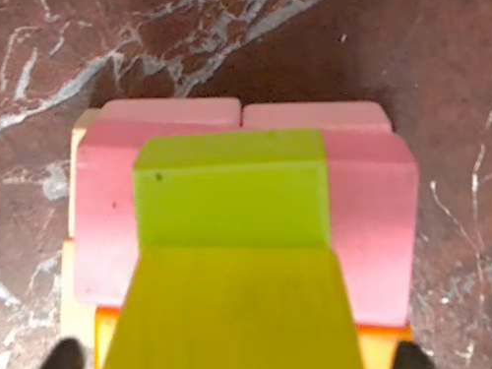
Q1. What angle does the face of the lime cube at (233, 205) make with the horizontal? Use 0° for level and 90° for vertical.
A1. 1°

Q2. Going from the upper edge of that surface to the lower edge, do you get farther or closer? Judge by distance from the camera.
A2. farther

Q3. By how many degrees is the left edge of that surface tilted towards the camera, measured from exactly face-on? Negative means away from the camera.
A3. -2

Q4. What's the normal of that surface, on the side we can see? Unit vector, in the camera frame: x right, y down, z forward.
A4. x=-0.01, y=0.38, z=-0.92

